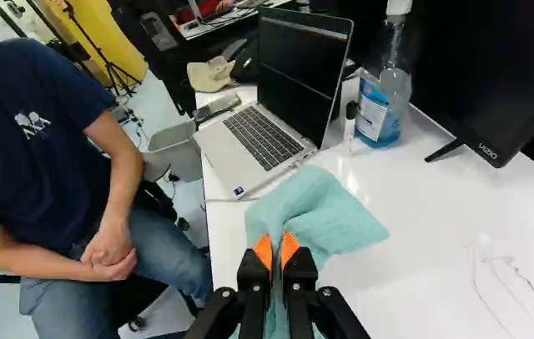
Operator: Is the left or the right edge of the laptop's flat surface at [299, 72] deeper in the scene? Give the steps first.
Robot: Normal (right, down, forward): [-0.87, 0.24, -0.44]
Result: The left edge.
